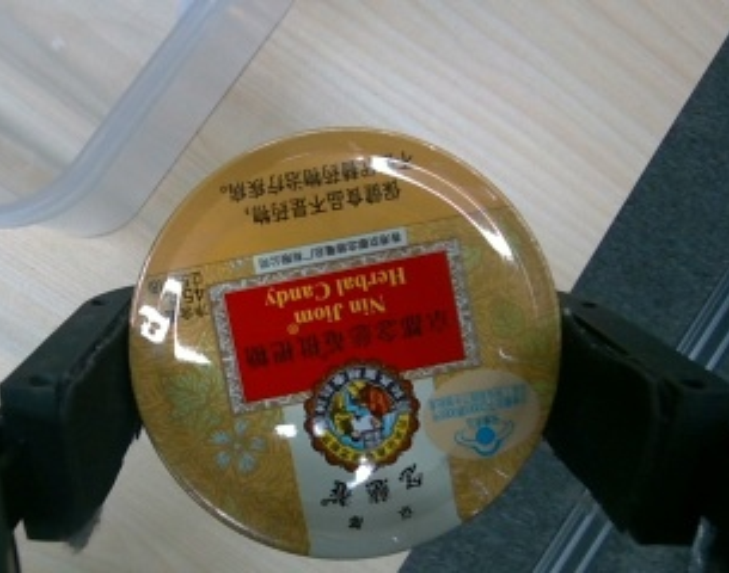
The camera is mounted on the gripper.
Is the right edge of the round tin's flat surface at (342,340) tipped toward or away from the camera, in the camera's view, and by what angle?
8° away

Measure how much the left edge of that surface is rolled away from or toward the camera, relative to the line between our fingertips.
2° toward

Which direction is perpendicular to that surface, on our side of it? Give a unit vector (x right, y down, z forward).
[0.17, 0.03, -0.98]

